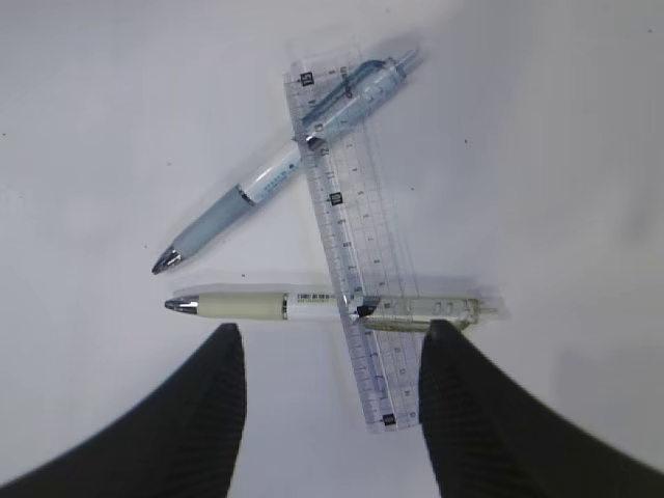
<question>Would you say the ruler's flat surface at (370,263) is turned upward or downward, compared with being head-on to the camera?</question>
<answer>downward</answer>
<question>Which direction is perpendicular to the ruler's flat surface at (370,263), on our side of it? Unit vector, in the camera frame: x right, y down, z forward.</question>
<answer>x=-0.07, y=0.17, z=-0.98</answer>
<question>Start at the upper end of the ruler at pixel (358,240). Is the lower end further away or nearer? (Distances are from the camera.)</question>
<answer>further away</answer>
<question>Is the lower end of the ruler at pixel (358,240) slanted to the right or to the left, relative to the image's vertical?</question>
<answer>to the right</answer>
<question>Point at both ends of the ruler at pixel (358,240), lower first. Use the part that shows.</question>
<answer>(400,429) and (317,56)</answer>
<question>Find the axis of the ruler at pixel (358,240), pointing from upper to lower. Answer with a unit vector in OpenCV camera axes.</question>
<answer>x=0.22, y=0.96, z=0.18</answer>
